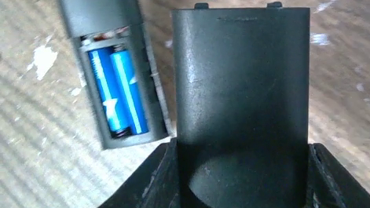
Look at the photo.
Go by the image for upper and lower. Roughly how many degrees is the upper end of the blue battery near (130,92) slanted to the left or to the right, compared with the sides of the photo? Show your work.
Ends: upper (119,51); lower (141,133)
Result: to the left by 15 degrees

